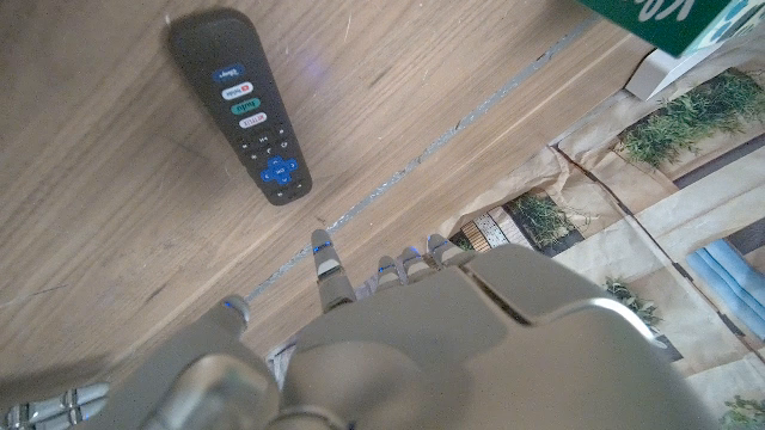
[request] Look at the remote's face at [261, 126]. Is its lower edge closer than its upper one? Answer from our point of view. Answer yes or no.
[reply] no
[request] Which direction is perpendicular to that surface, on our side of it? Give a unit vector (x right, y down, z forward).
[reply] x=0.50, y=0.74, z=-0.45
